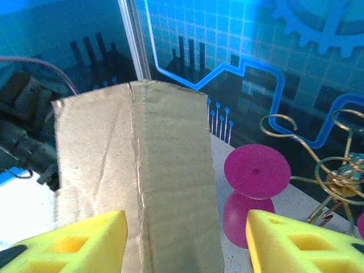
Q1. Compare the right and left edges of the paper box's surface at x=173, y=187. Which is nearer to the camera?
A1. left

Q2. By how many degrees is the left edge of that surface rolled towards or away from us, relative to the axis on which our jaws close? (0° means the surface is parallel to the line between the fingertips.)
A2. 46° towards

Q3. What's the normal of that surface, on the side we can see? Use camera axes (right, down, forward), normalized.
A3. [0.71, -0.09, -0.69]

